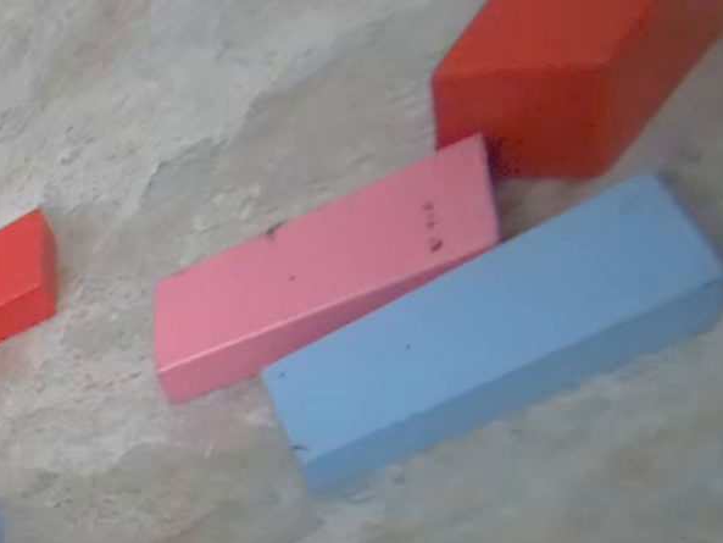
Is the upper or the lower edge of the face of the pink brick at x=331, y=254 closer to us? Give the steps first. Normal (right, down, forward): (-0.22, -0.57, -0.79)
Result: lower
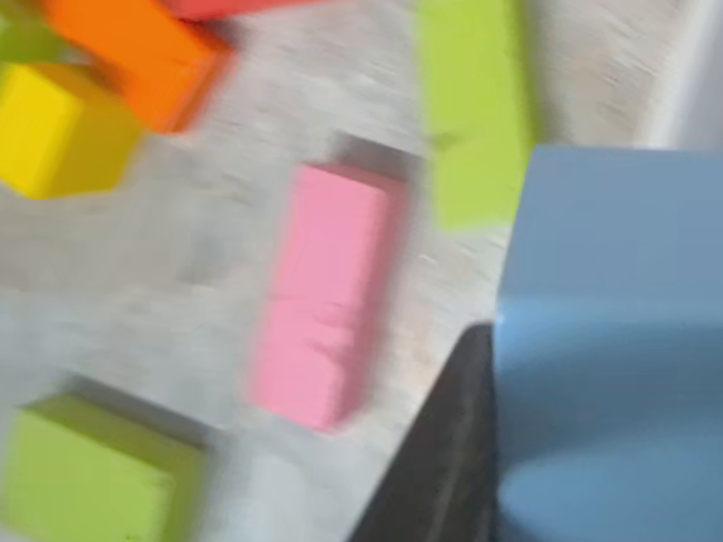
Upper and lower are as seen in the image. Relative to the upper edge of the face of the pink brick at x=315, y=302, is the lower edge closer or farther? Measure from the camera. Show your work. Normal (right, down, forward): (-0.56, 0.15, -0.82)
Result: farther
